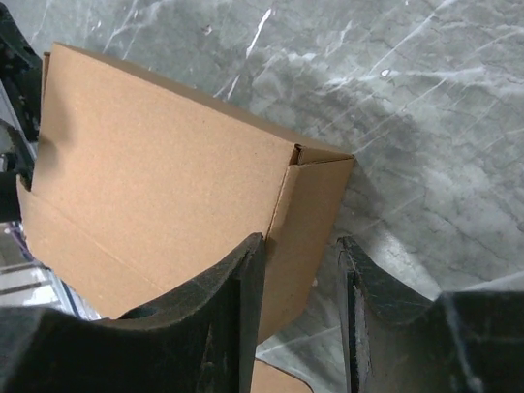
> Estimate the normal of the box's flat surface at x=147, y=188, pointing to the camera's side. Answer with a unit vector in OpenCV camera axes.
(-0.60, 0.09, -0.80)
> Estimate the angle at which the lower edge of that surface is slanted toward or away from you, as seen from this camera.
Away by 7 degrees.
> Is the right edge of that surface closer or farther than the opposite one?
Closer.
